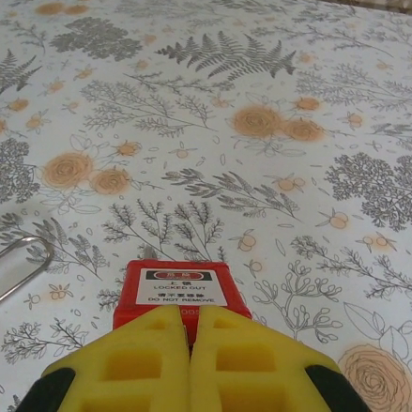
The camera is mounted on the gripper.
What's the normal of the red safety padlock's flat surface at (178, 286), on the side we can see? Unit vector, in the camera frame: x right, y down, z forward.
(0.11, -0.97, -0.21)
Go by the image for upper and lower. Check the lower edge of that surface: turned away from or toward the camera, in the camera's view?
Toward.
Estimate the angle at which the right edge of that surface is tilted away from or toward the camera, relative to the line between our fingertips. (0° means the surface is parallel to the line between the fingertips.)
7° away.
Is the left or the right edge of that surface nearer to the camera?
Left.
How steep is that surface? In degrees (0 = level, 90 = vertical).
41°.
